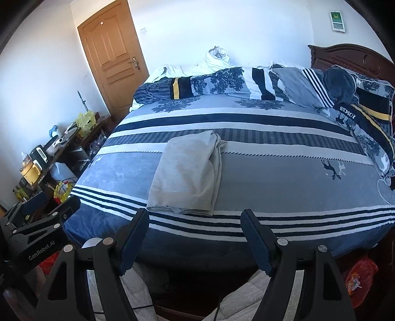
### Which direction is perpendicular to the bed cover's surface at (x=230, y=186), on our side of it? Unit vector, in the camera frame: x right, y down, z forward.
x=-0.16, y=-0.72, z=-0.68

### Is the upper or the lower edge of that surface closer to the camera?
Lower

